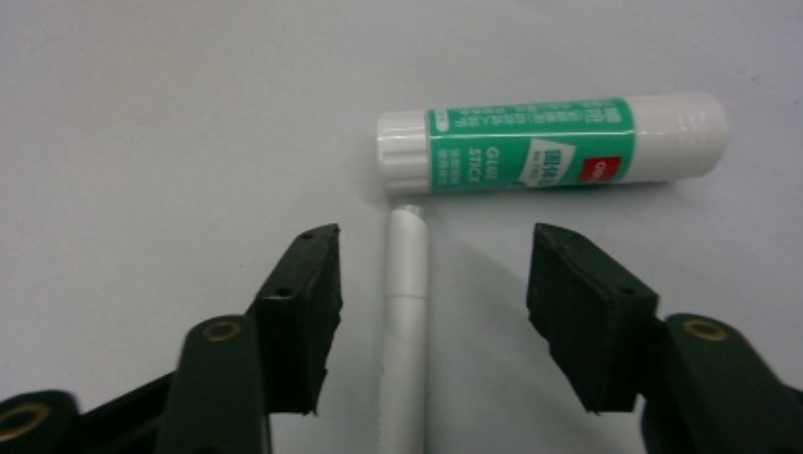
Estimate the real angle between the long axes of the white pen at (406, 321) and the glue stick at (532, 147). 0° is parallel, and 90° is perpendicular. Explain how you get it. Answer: Ends: upper (409, 205); lower (401, 453)
Axis, lower to upper (right, down, forward): [0.04, -0.96, 0.28]
Other ends: right (726, 133); left (377, 158)
Other axis, left to right: [1.00, -0.06, -0.04]
Result: 85 deg
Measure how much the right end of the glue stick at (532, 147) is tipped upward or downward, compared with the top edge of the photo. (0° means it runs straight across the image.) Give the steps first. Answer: Ends: right (726, 133); left (377, 158)
Result: 4 deg up
